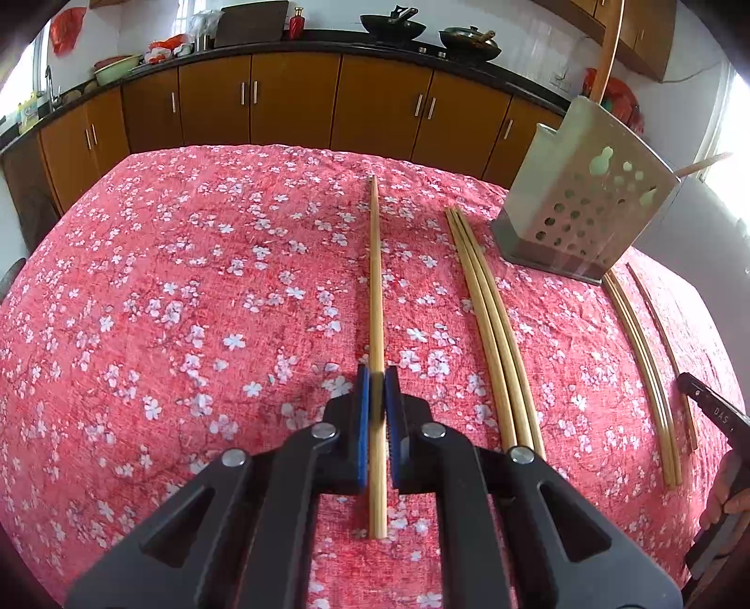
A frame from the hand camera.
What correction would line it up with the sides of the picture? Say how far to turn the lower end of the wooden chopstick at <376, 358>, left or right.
Turn it 1 degree left
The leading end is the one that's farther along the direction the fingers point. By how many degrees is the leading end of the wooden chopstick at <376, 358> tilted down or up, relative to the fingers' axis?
36 degrees up
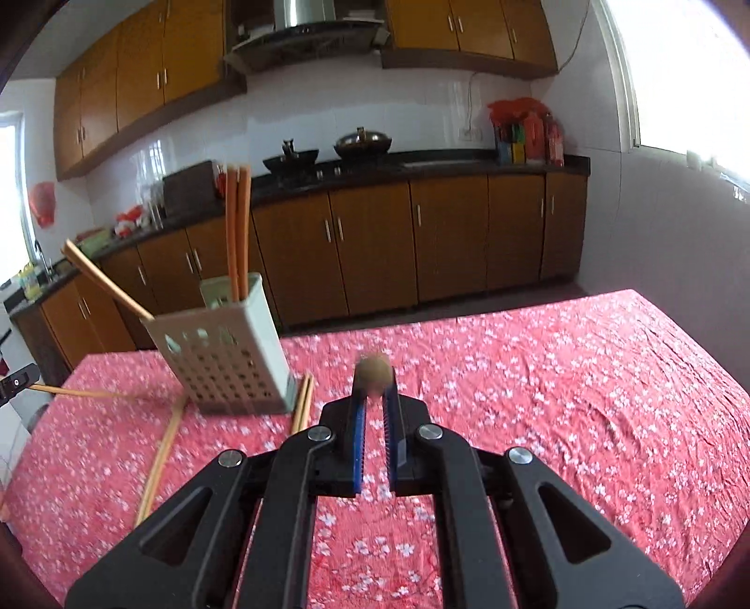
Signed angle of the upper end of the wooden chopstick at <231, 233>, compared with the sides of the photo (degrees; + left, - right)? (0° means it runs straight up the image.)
1
